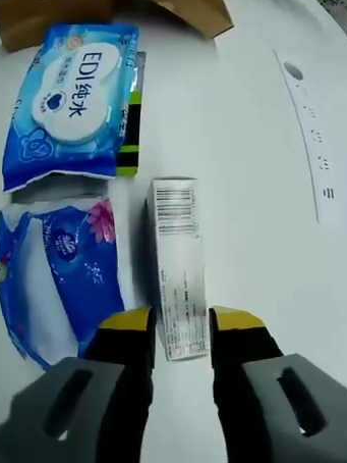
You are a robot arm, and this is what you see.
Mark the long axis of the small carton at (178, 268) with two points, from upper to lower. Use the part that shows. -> (170, 177) and (187, 358)
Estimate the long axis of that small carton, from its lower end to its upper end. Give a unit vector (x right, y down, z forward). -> [-0.09, -1.00, 0.01]
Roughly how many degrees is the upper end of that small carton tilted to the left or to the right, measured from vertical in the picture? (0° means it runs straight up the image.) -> 6 degrees to the left
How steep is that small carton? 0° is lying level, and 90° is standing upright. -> 1 degree
